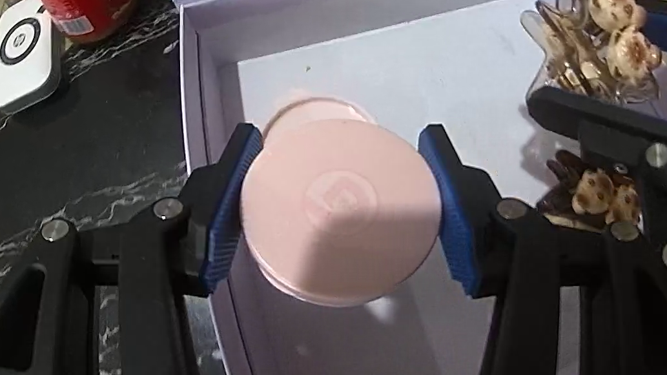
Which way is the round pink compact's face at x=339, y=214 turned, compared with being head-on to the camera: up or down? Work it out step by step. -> Normal (right, down, forward): [0.04, -0.35, -0.93]
Result: Up
